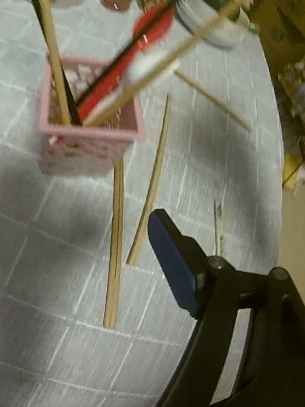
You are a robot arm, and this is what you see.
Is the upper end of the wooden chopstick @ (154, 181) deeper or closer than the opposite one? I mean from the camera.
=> Deeper
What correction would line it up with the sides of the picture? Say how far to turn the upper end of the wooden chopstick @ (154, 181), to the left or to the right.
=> Turn it 13° left
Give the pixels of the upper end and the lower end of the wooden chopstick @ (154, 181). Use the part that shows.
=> (170, 95) and (130, 265)
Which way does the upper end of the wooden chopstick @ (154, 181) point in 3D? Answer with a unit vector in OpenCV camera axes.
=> x=0.22, y=-0.91, z=0.35
